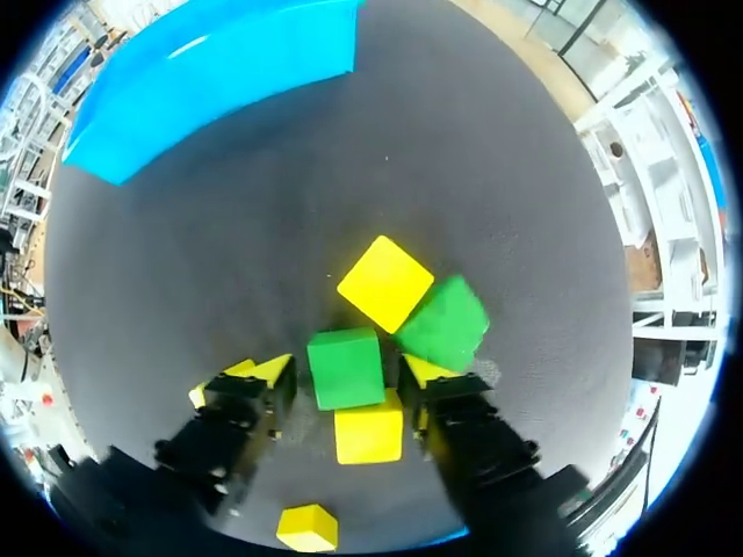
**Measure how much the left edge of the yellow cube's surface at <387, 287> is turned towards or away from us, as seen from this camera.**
Towards us by 8°.

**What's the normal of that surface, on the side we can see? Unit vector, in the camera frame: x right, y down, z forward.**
[0.07, 0.01, -1.00]

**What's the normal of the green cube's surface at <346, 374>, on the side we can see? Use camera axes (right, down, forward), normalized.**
[0.07, -0.05, -1.00]

